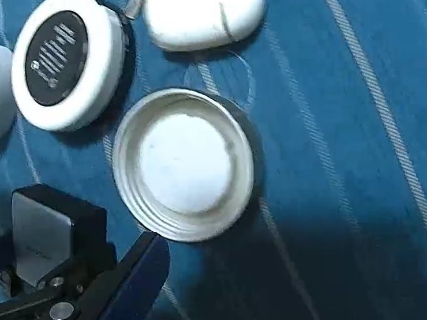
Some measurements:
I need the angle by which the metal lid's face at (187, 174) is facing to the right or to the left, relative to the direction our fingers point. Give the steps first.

Normal (right, down, forward): [-0.37, 0.09, -0.92]
Fingers: [0.24, -0.32, 0.92]
Result: 8 degrees left

